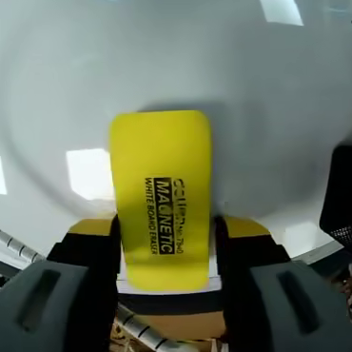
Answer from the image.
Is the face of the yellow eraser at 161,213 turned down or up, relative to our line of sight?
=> Down.
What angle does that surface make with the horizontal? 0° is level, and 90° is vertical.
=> 1°.
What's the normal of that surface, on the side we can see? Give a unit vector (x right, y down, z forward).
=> [-0.02, 0.25, -0.97]
